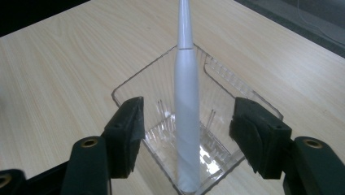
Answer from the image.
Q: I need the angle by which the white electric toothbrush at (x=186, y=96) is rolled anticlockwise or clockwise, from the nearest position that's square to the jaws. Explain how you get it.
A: Ends: upper (x=183, y=0); lower (x=189, y=192)
Axis, lower to upper (right, down, forward): [-0.04, -0.99, -0.10]
Fingers: [-0.01, -0.31, 0.95]
Result: anticlockwise by 2 deg
